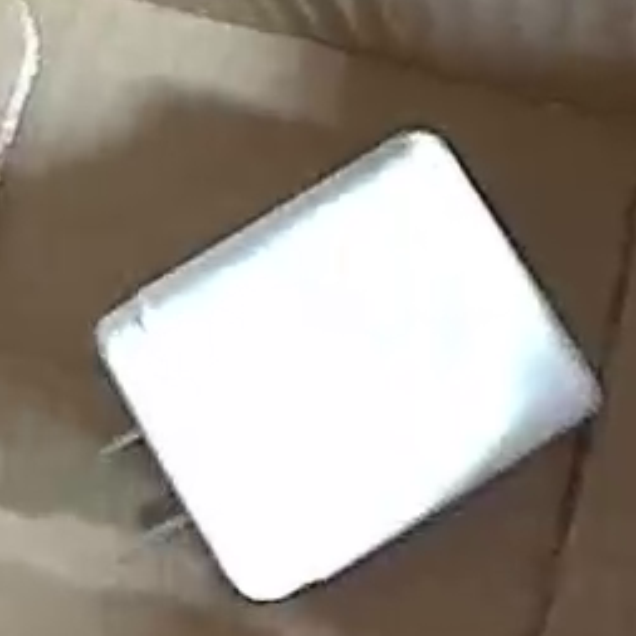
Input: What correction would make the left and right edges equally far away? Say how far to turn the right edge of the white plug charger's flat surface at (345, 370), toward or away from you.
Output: Turn it away from me by 7°
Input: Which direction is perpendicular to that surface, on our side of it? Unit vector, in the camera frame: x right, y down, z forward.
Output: [-0.14, 0.12, -0.98]
